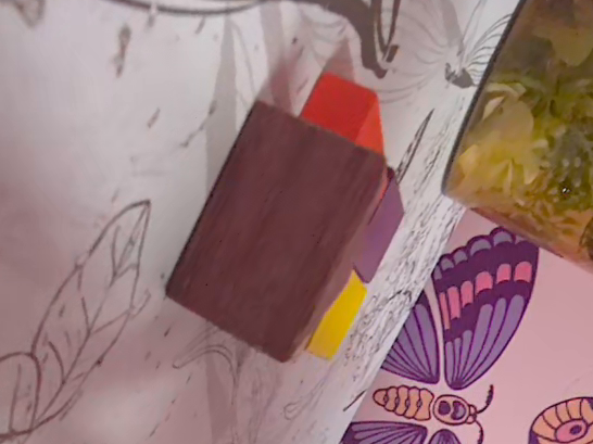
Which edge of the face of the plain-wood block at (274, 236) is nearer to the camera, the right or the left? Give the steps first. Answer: Normal (right, down, forward): x=-0.17, y=-0.23, z=-0.96
Result: right
